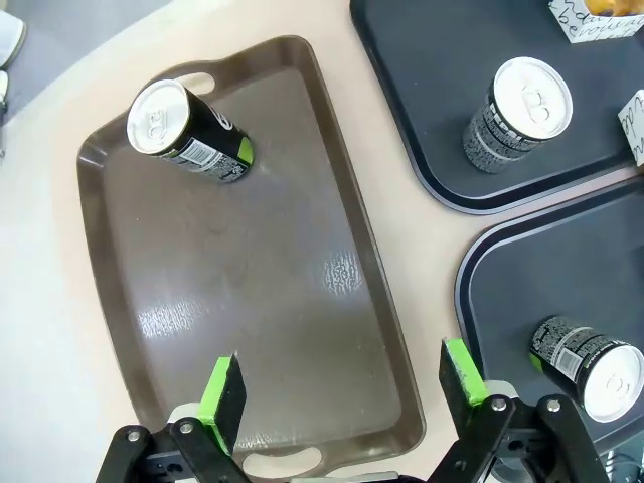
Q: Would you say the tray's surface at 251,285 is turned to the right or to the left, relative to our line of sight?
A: Left.
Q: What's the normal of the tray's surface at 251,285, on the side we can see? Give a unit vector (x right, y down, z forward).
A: x=-0.18, y=-0.01, z=-0.98
